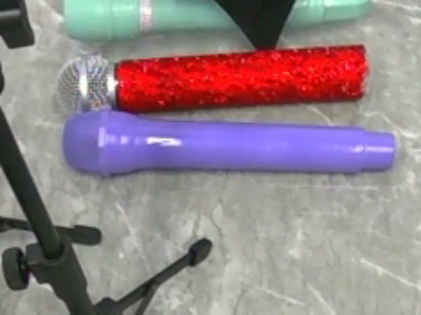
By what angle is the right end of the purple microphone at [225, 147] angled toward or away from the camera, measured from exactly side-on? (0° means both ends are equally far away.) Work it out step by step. Ends: right [395, 152]; left [63, 142]
Axis, left to right (right, down, forward): (1.00, 0.04, -0.03)
Result: Toward by 1°
